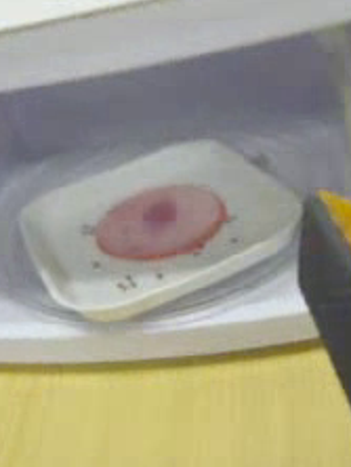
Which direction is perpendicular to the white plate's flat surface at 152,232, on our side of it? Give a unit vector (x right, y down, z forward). (-0.25, -0.69, -0.68)
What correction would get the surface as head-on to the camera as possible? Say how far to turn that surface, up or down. Turn it down by 46 degrees
